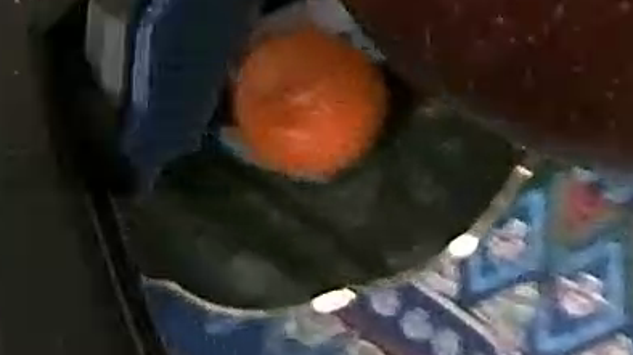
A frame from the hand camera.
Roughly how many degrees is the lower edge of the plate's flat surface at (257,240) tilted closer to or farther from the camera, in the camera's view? 7 deg closer to the camera
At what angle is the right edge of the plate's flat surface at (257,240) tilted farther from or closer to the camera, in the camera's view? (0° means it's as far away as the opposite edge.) 27 deg closer to the camera
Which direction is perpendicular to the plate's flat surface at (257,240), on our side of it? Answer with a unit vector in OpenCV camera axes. [-0.40, -0.16, -0.90]
